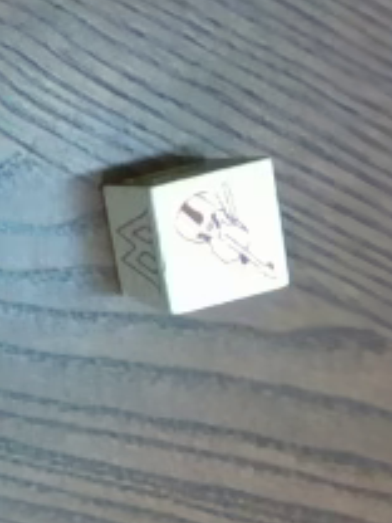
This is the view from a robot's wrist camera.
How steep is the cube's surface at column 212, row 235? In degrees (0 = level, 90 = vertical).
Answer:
1°
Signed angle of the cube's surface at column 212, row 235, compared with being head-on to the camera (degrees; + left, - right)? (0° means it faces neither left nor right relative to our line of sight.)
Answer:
-28
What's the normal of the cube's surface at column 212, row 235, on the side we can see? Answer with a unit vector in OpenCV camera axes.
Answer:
(0.45, 0.10, -0.89)
